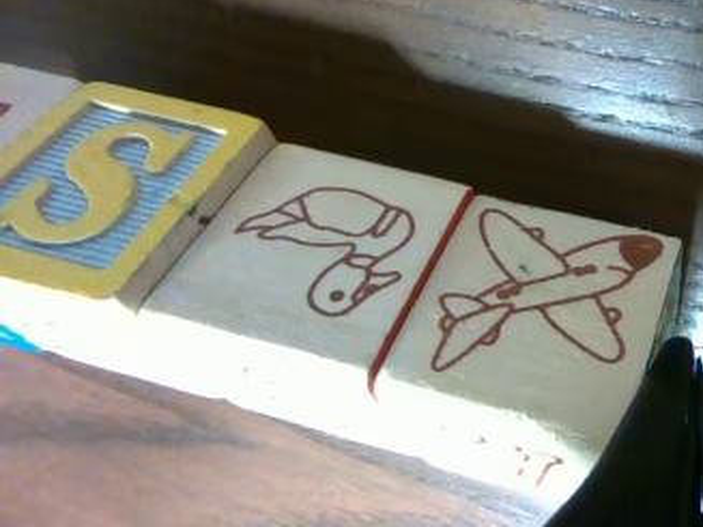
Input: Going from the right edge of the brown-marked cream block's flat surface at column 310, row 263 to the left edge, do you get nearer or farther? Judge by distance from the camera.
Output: Farther
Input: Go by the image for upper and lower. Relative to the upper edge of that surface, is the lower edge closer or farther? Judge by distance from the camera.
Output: Closer
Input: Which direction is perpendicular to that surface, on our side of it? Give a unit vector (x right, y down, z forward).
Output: [-0.30, -0.54, -0.78]
